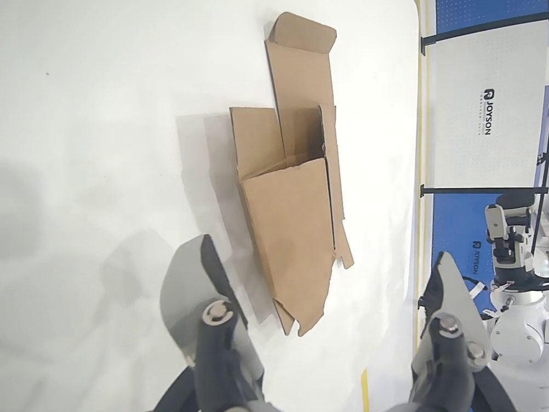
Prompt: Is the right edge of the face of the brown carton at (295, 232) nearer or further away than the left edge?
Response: Further away.

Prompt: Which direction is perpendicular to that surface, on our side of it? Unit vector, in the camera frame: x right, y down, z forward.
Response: x=0.71, y=0.06, z=-0.71

